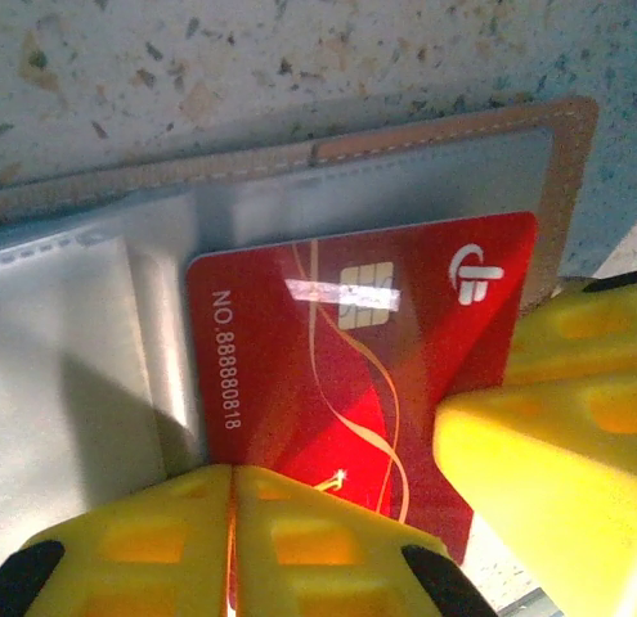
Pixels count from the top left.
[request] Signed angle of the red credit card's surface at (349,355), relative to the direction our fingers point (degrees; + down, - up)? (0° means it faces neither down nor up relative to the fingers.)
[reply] 0
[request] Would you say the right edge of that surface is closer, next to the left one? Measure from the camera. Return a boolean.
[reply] False
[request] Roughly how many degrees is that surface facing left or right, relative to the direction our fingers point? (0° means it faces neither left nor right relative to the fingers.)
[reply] Right by 11°
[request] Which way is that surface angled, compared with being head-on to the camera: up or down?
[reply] Down
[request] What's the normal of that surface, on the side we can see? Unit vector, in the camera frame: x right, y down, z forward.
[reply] x=0.34, y=0.45, z=-0.83
